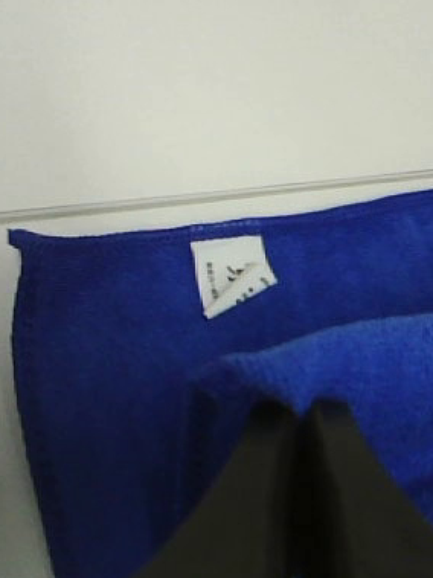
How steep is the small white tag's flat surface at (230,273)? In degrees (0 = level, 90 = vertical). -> 1 degree
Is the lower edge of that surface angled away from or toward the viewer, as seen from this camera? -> Toward the viewer
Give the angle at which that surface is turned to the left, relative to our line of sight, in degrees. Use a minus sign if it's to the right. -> -15
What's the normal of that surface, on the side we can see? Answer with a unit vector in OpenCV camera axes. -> [0.21, -0.42, -0.88]
